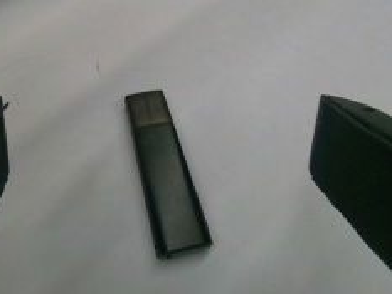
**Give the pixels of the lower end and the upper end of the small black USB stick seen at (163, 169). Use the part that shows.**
(185, 253) and (143, 92)

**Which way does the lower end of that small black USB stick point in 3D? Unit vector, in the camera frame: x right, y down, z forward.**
[0.27, 0.89, -0.37]

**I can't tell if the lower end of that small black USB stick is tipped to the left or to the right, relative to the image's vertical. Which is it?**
Right

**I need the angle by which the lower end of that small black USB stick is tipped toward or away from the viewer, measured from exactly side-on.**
Toward by 20 degrees

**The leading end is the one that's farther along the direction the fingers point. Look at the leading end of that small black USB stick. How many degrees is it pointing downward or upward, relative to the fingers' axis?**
Up by 39 degrees

